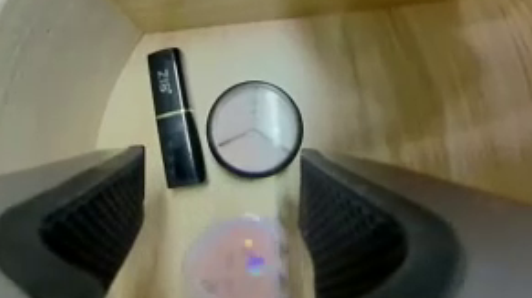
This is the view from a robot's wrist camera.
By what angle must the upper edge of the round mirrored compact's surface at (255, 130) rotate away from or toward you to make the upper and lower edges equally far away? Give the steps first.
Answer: Normal (right, down, forward): [0.06, 0.14, -0.99]
Result: Turn it away from me by 4°
